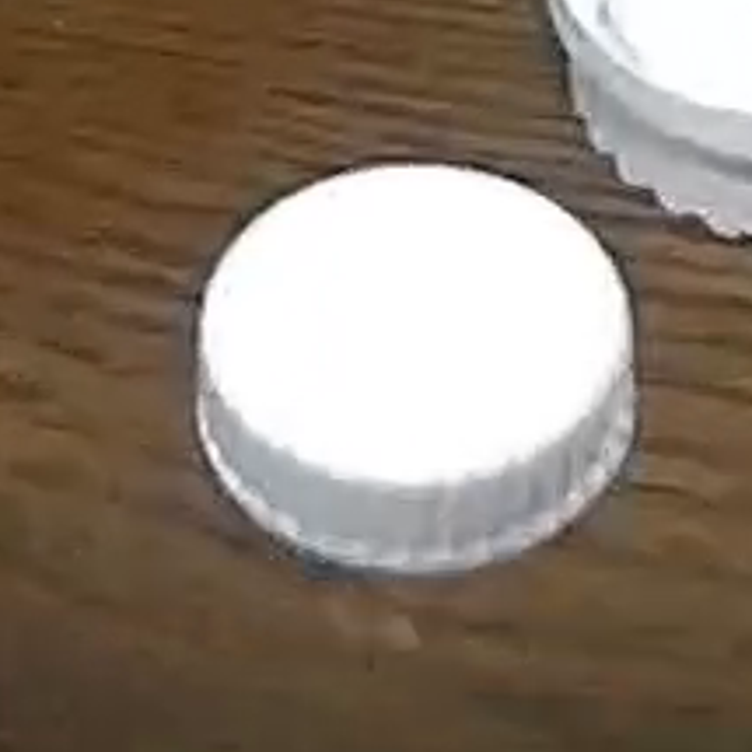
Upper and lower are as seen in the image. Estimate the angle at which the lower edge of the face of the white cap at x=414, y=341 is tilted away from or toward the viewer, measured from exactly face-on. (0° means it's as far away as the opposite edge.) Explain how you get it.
Normal (right, down, forward): x=-0.06, y=-0.61, z=-0.79
Result: 38 degrees toward the viewer
